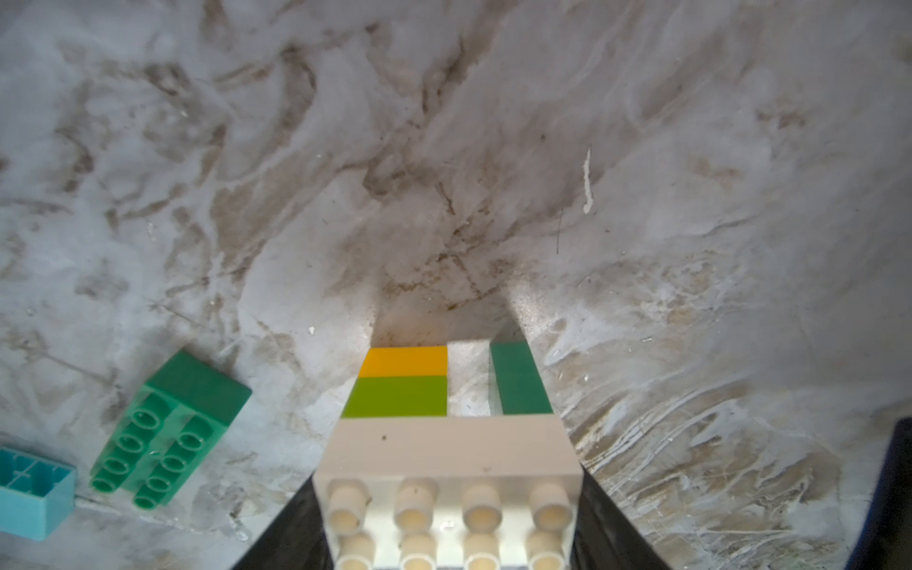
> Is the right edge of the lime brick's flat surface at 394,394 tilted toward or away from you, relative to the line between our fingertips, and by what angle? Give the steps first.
Normal (right, down, forward): [0.04, -0.91, -0.41]
Line between the fingertips: [1.00, 0.00, 0.02]
Result: 2° away from me
